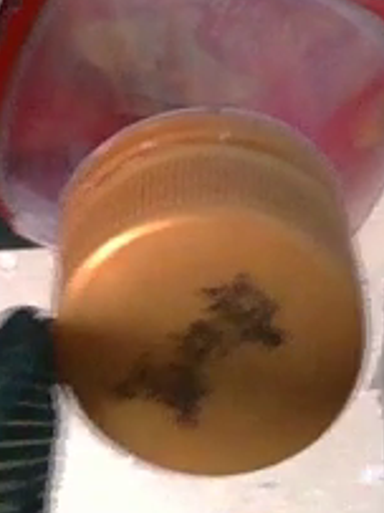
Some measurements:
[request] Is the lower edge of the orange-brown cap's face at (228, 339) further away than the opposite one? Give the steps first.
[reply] Normal (right, down, forward): (-0.02, 0.49, -0.87)
Result: Yes
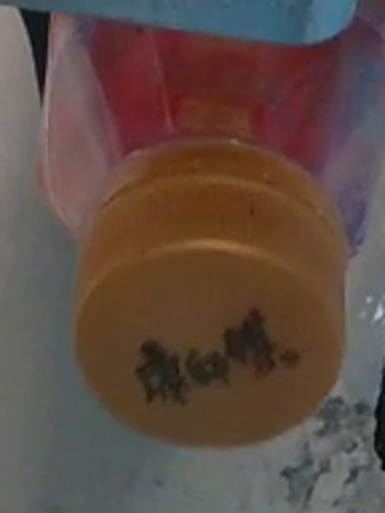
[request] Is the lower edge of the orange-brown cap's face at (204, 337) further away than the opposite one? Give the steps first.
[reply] Normal (right, down, forward): (0.00, 0.55, -0.83)
Result: Yes
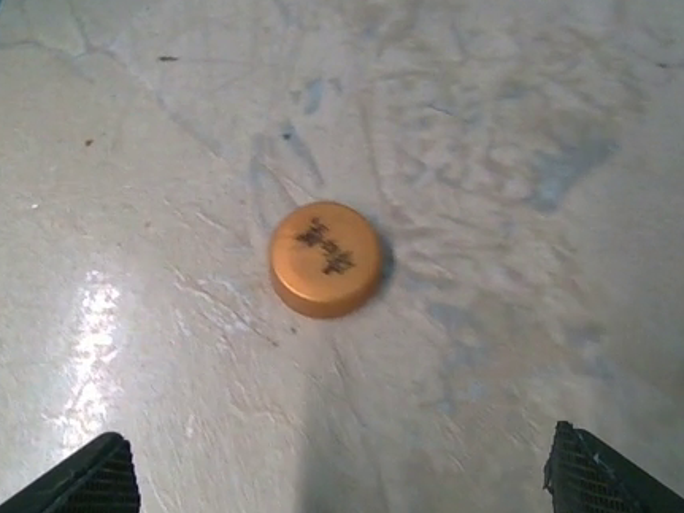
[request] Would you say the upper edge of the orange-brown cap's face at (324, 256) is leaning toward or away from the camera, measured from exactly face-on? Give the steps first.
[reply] Normal (right, down, forward): (0.06, -0.35, -0.93)
Result: Away
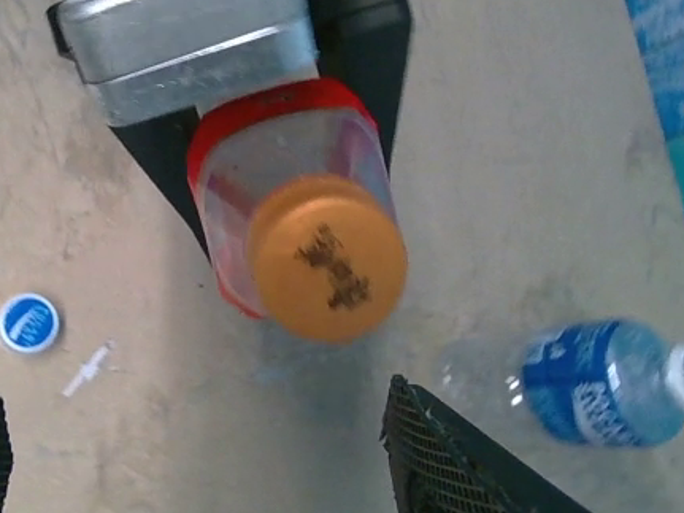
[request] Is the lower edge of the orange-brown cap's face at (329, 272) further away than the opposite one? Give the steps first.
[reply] Normal (right, down, forward): (0.20, 0.22, -0.96)
Result: Yes
